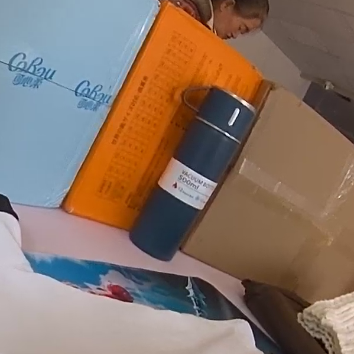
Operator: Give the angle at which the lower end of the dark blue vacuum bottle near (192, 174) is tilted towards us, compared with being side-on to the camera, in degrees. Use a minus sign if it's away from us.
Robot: -5
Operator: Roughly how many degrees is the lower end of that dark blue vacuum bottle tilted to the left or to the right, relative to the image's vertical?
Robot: 31 degrees left.
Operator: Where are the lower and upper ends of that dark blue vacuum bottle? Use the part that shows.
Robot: (145, 251) and (237, 95)
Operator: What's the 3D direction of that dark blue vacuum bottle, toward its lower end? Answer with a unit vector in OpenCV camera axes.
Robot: x=-0.51, y=0.85, z=0.11
